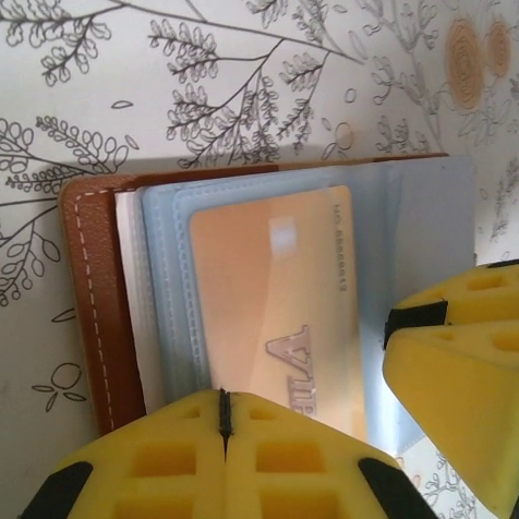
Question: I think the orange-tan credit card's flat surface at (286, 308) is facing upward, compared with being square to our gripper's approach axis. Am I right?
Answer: Yes

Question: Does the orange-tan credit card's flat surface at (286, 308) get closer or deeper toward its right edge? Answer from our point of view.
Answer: Deeper

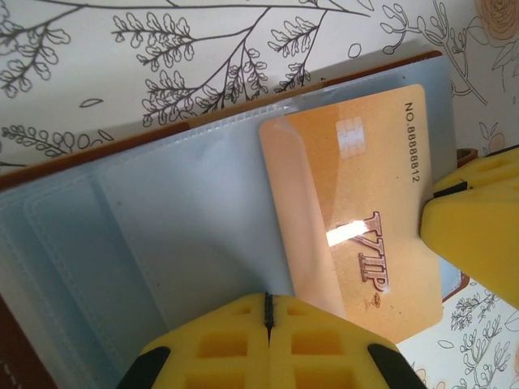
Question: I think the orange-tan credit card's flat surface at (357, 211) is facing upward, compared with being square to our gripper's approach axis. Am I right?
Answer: Yes

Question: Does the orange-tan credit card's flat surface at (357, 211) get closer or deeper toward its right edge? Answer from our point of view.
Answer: Deeper

